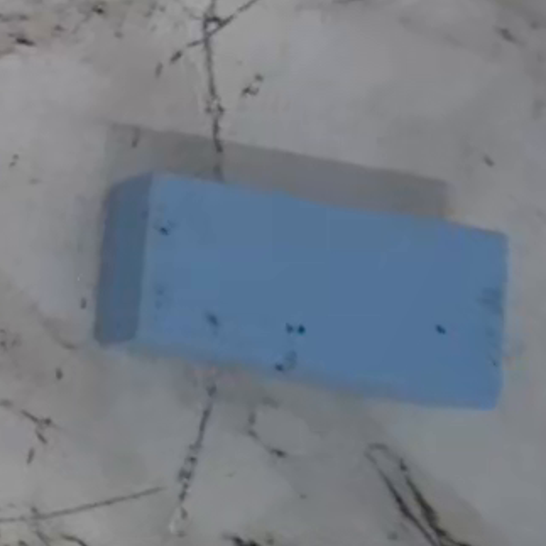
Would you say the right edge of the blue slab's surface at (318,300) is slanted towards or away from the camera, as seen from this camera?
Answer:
away from the camera
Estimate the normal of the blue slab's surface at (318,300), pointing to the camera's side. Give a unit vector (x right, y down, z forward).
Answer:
(0.52, -0.11, -0.85)
